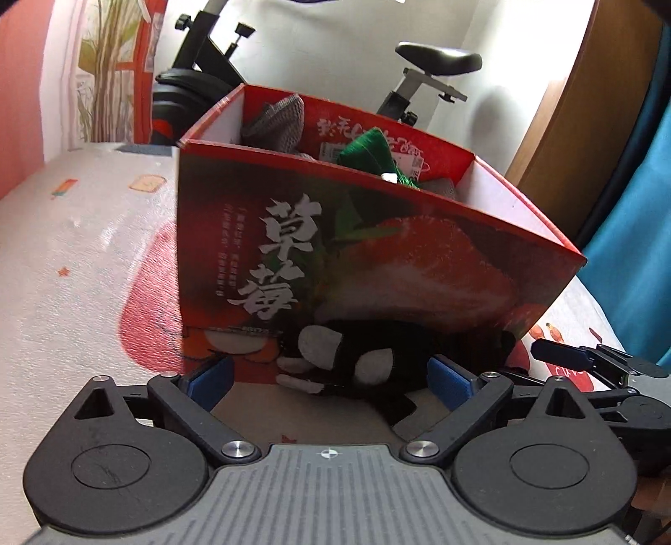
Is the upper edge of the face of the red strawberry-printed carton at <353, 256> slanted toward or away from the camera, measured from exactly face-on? Toward the camera.
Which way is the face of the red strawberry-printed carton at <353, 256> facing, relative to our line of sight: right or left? Right.
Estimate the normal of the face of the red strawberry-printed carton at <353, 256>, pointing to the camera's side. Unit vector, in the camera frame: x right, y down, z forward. (0.12, 0.64, -0.76)
